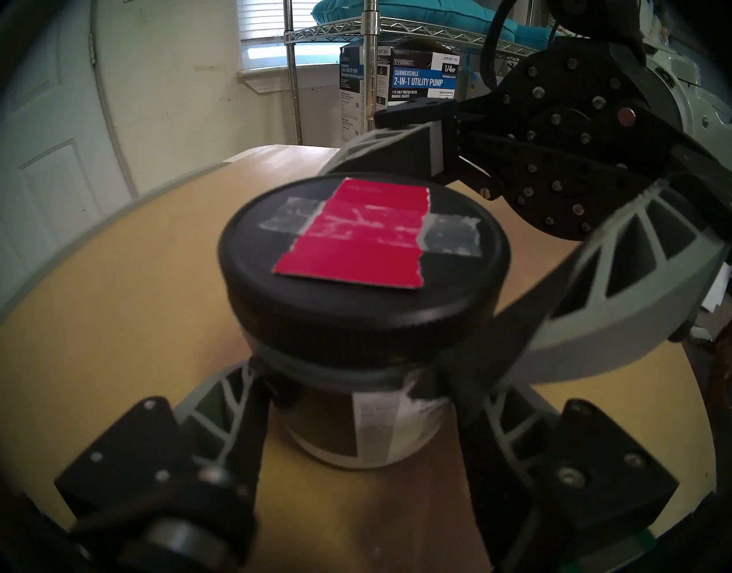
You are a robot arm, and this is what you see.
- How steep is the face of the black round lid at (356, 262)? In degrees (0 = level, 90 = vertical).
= 6 degrees
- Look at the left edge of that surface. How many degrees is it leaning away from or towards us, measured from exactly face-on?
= 1 degree towards us
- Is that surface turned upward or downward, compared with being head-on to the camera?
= Upward
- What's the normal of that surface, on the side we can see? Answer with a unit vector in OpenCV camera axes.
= x=0.03, y=-0.69, z=-0.72
